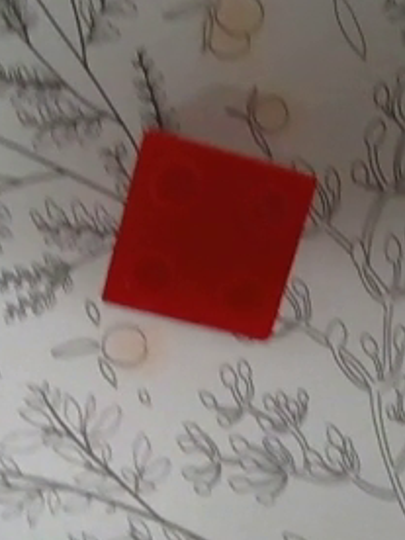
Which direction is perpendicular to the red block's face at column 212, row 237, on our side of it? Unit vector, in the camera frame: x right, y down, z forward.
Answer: (-0.01, 0.18, -0.98)
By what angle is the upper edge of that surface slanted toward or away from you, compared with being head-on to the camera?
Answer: Toward by 8 deg
